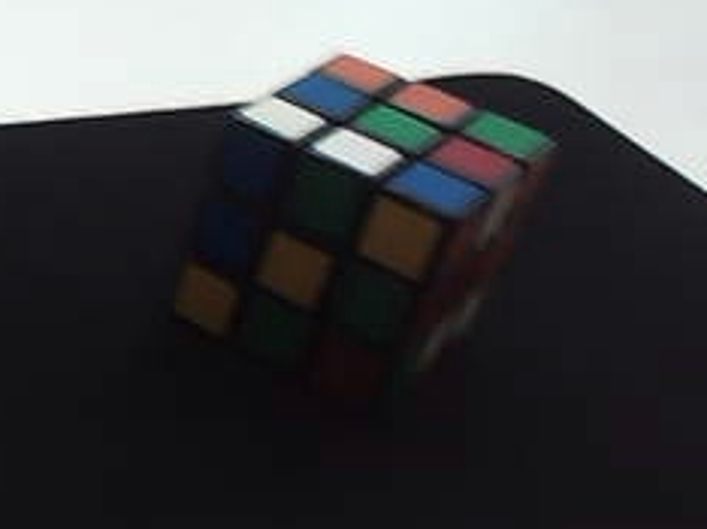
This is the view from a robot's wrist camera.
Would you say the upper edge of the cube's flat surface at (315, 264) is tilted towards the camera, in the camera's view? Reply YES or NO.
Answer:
YES
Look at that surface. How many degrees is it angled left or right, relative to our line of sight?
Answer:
left by 26 degrees
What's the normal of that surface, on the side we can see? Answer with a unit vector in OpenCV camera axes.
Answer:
x=-0.39, y=0.36, z=-0.84
